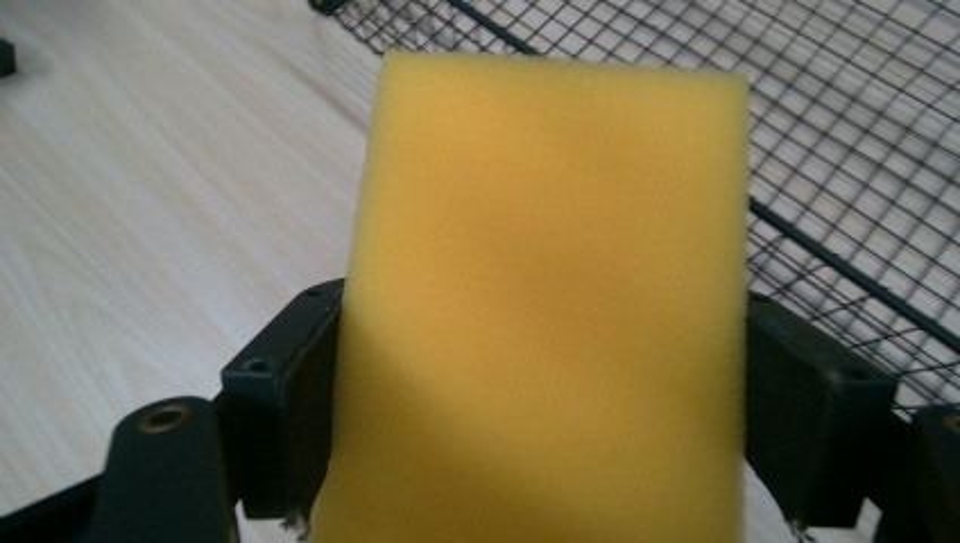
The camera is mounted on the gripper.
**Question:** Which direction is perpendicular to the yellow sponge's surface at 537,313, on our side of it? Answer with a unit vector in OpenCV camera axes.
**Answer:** x=-0.04, y=-0.11, z=-0.99

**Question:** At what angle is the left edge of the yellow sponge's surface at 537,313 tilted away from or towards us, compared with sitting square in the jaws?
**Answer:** 3 deg away

